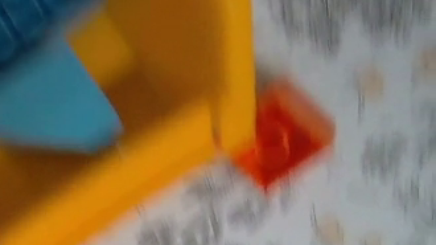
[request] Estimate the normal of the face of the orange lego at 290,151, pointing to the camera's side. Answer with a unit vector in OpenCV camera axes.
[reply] x=-0.19, y=0.34, z=-0.92
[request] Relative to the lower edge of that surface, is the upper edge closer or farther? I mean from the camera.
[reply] closer
